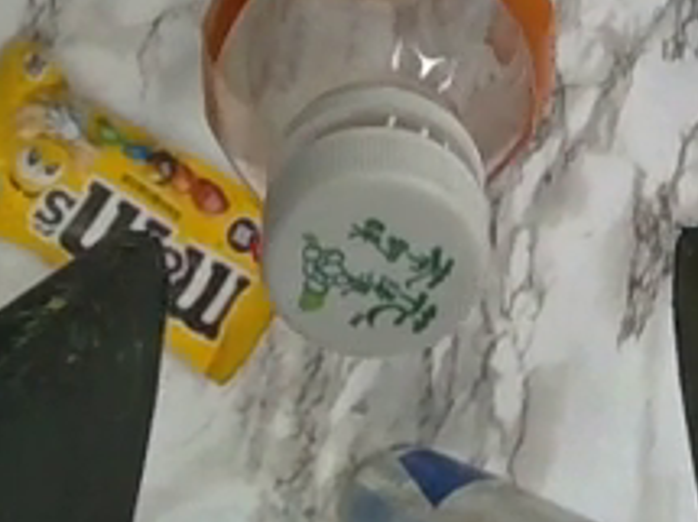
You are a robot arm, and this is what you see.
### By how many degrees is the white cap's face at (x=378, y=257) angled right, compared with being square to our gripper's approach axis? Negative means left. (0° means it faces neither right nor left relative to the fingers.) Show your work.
Normal (right, down, forward): (-0.02, 0.58, -0.81)
Fingers: (0.05, -0.84, 0.54)
Result: 4

